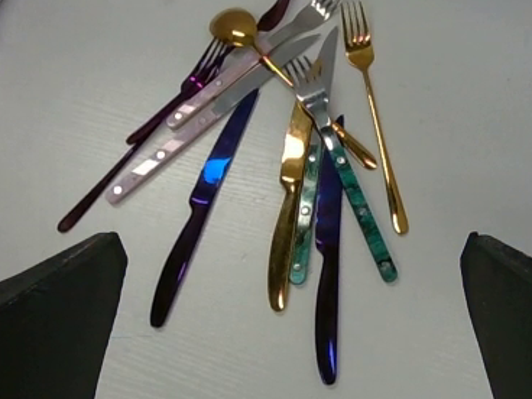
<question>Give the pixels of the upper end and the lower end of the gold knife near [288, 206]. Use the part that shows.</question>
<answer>[302, 105] and [273, 310]</answer>
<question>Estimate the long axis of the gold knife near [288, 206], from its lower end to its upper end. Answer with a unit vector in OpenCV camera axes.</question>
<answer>x=0.15, y=-0.95, z=0.27</answer>
